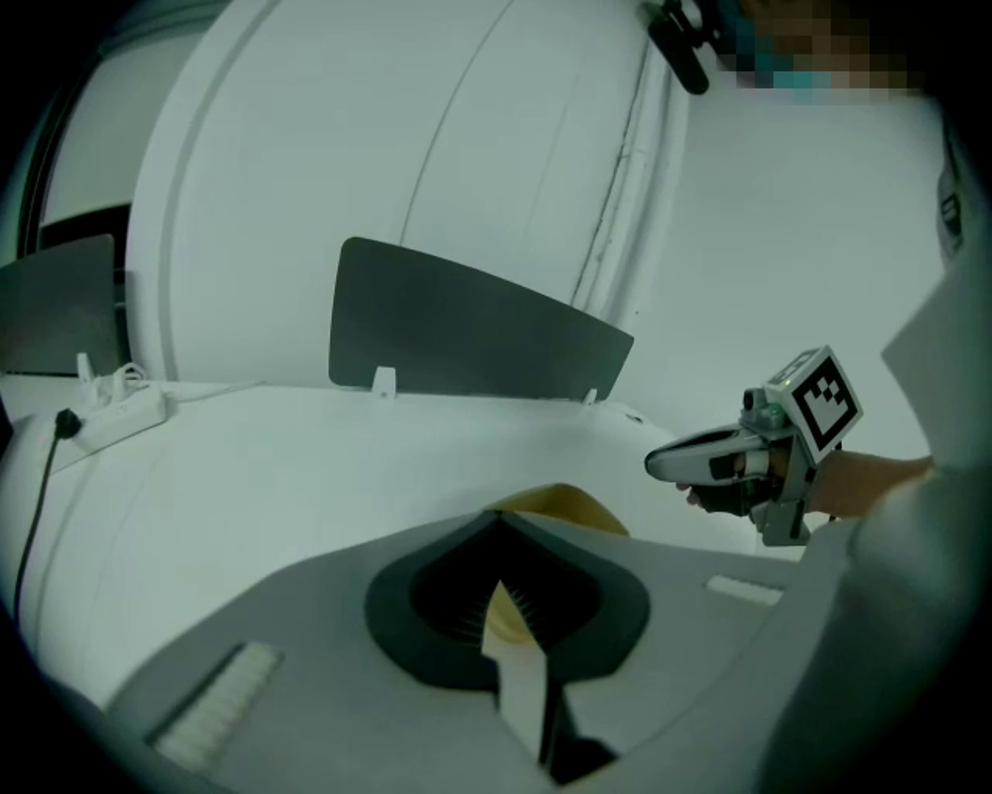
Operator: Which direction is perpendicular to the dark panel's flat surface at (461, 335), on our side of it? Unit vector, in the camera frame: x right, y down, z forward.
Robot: [0.46, 0.50, -0.73]
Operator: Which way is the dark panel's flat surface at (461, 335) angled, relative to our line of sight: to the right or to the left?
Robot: To the right.
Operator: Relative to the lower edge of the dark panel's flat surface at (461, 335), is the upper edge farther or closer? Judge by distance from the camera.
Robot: Closer.
